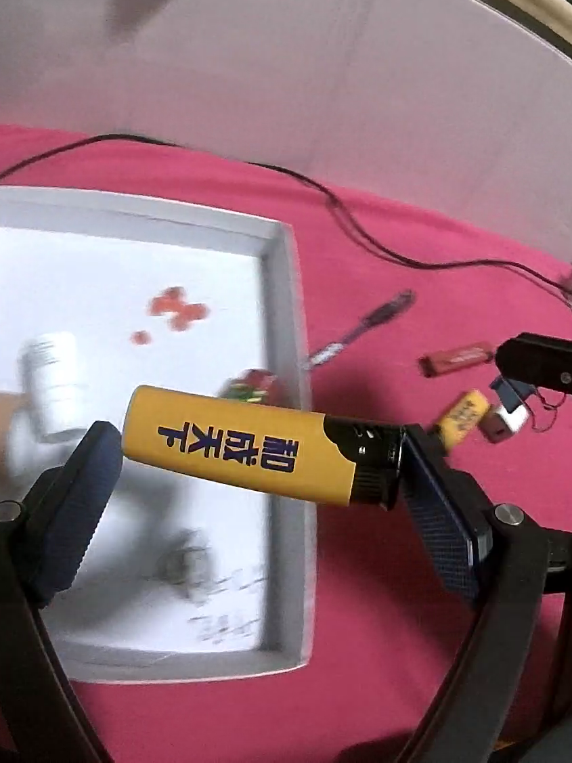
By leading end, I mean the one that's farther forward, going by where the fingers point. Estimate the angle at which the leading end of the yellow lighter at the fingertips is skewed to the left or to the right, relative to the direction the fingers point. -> Left by 75 degrees
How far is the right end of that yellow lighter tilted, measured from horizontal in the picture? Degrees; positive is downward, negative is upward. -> 10
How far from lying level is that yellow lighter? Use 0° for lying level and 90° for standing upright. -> 21 degrees
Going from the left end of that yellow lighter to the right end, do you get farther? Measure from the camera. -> No
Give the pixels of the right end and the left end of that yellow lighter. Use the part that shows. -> <401, 468> and <124, 421>
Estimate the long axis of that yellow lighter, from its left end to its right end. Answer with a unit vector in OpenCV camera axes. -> [0.98, 0.13, -0.14]
